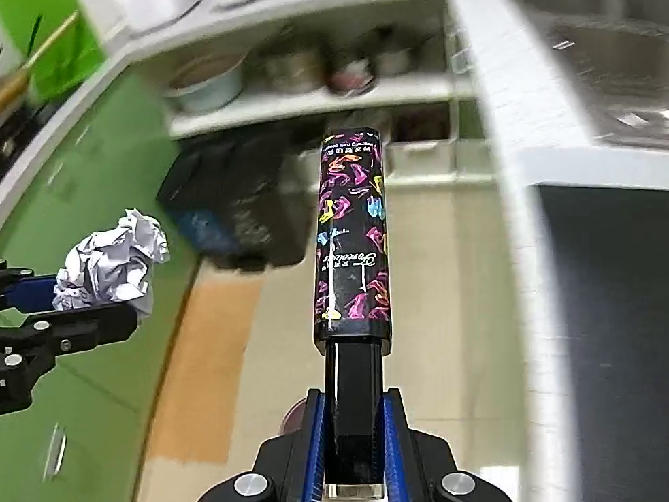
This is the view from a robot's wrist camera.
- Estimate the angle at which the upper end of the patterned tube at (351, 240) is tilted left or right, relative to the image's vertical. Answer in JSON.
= {"direction": "none", "degrees": 0}
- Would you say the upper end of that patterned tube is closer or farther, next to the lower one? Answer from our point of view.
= farther
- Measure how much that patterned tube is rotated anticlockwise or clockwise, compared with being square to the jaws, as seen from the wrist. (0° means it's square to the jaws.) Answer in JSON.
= {"direction": "none", "degrees": 0}
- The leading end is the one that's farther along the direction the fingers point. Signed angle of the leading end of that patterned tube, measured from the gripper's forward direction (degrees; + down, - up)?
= -54
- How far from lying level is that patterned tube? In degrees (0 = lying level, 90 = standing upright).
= 12 degrees
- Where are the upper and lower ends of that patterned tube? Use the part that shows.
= (353, 127) and (351, 354)
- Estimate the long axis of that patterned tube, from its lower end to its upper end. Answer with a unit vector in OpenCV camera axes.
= (0.02, -0.88, 0.47)
